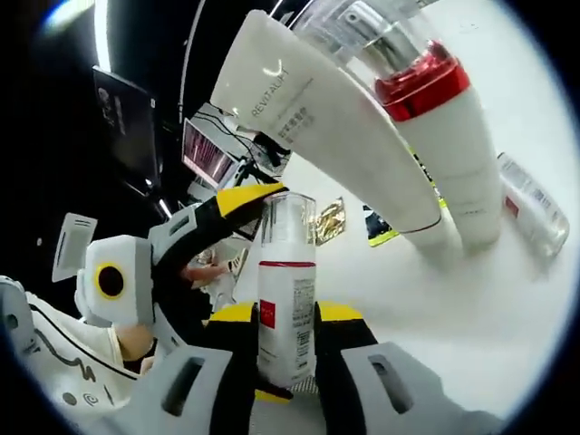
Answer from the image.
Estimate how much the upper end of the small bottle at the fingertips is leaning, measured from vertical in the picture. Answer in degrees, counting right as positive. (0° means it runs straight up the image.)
1
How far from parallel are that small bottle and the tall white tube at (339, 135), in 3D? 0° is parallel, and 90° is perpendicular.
67 deg.
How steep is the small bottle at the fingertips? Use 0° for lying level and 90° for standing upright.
19 deg.
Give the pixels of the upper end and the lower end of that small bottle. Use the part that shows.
(287, 192) and (284, 387)
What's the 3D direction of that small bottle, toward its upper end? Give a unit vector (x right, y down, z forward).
(0.01, -0.96, 0.26)
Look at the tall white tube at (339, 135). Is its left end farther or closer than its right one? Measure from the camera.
Closer.
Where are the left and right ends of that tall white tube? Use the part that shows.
(216, 54) and (436, 245)
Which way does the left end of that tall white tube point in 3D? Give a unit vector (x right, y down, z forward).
(-0.80, -0.51, -0.32)
